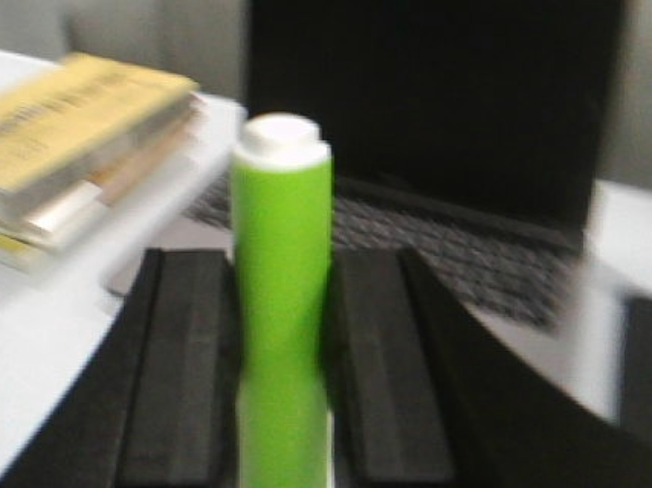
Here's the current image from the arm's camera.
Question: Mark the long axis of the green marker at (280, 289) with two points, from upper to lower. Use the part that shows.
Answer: (276, 114) and (285, 487)

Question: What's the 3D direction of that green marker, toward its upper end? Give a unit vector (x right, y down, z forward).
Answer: x=0.00, y=-0.88, z=-0.47

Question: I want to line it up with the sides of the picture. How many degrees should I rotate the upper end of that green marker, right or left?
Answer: turn it right by 1°

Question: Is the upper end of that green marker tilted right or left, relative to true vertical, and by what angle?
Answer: left by 1°

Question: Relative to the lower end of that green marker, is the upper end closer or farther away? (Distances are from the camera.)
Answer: closer

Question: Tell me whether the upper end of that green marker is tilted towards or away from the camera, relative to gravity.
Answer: away

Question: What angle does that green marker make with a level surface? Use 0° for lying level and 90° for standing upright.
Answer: 80°

